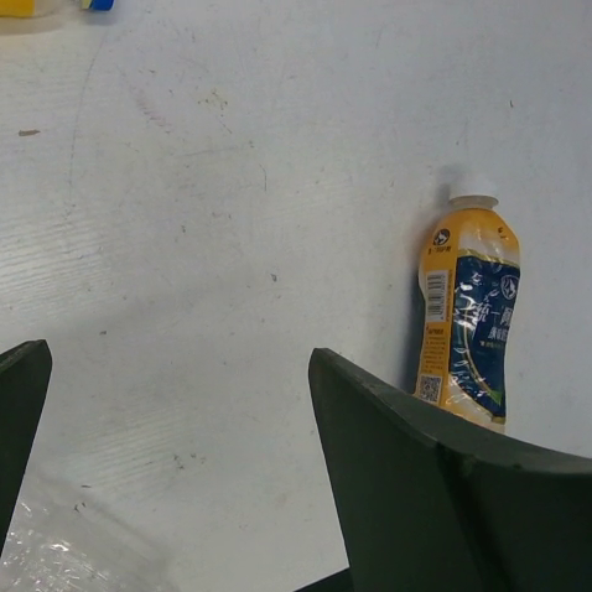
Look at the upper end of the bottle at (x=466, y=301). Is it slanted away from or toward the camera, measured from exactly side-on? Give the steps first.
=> Ends: upper (x=475, y=174); lower (x=456, y=425)
Axis, lower to upper (right, down, forward): [0.12, -0.98, 0.17]
Result: Away
